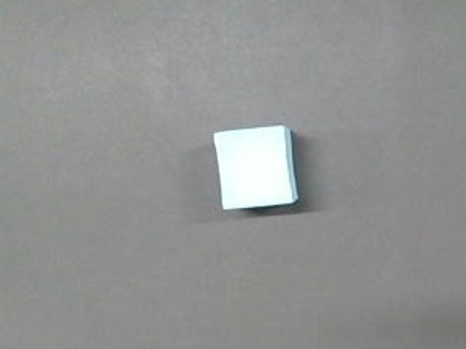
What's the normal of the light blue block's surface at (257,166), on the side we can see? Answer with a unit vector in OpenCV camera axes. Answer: x=-0.15, y=0.04, z=-0.99
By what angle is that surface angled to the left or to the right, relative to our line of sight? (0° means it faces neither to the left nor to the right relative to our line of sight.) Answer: Left by 7 deg.
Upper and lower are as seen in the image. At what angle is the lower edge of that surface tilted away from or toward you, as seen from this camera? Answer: Away by 1 deg.
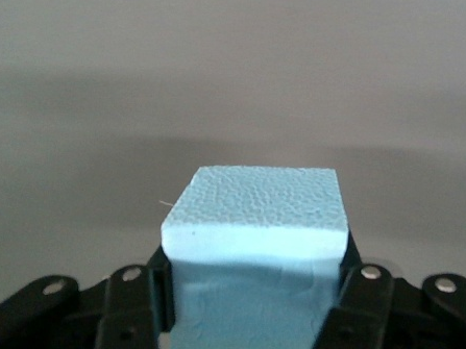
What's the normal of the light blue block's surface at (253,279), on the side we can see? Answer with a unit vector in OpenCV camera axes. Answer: x=-0.14, y=0.28, z=-0.95
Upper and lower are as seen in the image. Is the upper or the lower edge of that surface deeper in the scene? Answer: Lower.
